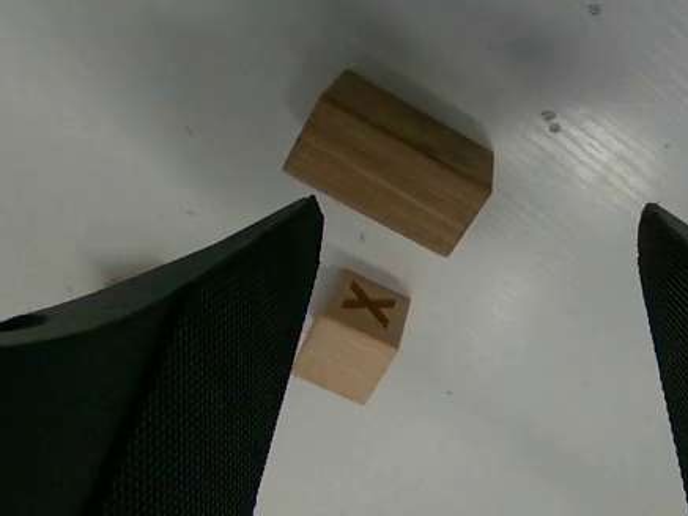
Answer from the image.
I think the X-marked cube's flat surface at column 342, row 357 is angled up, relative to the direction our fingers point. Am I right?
Yes
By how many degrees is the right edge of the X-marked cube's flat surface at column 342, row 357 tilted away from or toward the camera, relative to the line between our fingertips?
1° away
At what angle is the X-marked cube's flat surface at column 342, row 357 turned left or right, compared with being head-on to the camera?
16° left
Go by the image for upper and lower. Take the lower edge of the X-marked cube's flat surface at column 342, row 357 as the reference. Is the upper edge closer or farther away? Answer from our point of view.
Closer
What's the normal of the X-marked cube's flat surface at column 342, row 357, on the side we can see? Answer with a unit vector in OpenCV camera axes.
x=-0.22, y=0.50, z=-0.83
